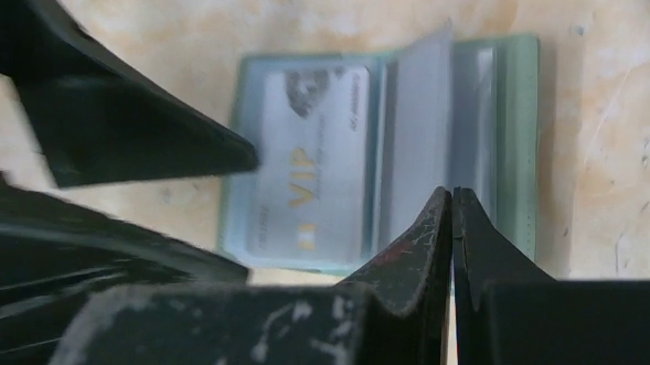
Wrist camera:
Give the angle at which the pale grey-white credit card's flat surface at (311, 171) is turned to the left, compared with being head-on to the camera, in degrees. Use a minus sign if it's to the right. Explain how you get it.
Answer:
Normal (right, down, forward): [-0.51, -0.01, -0.86]
Result: 32
